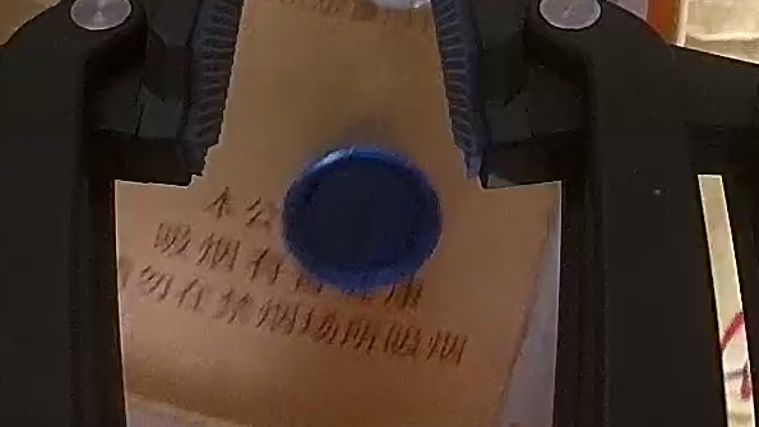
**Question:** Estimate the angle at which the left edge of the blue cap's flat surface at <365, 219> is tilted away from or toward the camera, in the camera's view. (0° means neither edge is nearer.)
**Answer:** Away by 6°.

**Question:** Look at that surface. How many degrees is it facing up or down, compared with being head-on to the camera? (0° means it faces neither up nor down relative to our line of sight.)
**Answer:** Down by 13°.

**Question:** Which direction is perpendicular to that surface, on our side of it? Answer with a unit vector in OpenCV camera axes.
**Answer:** x=-0.09, y=0.21, z=-0.97

